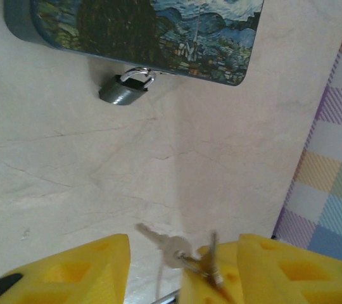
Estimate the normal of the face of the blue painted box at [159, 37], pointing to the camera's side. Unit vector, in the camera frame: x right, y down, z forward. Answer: [0.64, 0.33, -0.69]
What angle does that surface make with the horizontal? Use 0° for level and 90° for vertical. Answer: 1 deg
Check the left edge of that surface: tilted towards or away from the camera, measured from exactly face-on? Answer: towards
